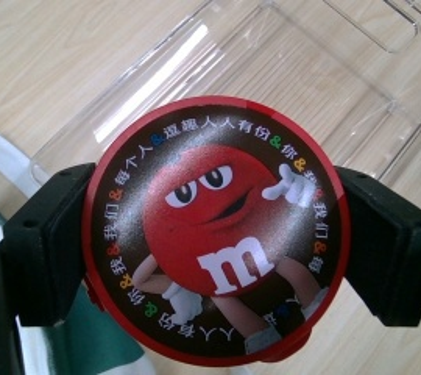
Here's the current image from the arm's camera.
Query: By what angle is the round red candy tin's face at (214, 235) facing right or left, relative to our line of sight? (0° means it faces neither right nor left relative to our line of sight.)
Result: Right by 5 deg.
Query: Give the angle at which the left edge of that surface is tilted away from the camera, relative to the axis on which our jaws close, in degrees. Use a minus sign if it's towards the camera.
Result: 0
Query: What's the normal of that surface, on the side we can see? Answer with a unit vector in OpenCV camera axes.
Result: (0.08, -0.08, -0.99)
